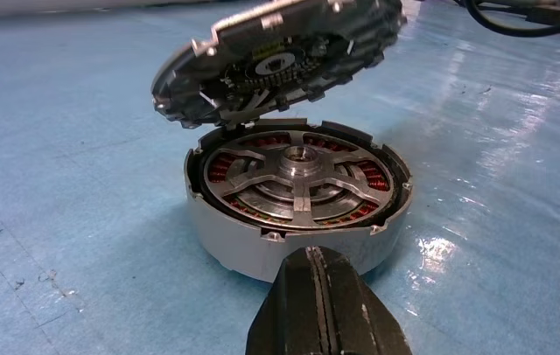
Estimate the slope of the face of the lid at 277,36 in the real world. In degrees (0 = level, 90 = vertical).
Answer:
46 degrees
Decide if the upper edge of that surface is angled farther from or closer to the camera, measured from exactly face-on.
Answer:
closer
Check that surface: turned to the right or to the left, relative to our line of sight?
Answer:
right
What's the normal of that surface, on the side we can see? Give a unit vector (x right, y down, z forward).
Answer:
[0.29, 0.95, -0.12]
